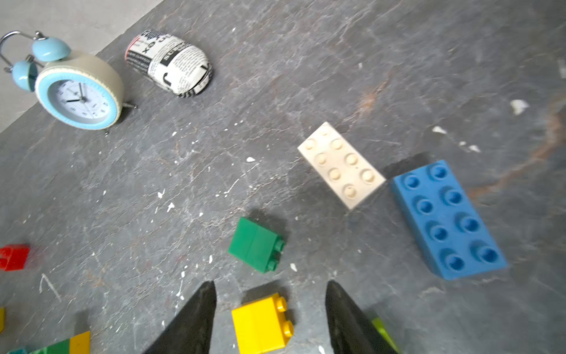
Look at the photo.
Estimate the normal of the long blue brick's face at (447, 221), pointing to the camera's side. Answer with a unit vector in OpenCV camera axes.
(-0.35, -0.22, -0.91)

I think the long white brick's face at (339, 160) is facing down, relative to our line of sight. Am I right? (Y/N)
N

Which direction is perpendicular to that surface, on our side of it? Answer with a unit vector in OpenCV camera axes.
(-0.33, -0.23, -0.92)

